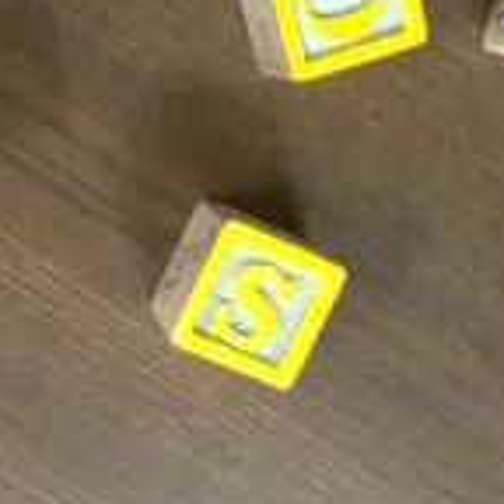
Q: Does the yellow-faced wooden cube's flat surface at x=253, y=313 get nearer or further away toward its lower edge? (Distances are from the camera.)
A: Further away
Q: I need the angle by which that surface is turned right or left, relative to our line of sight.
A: 15° right
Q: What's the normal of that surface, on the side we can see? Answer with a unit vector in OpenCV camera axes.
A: x=0.25, y=0.19, z=-0.95
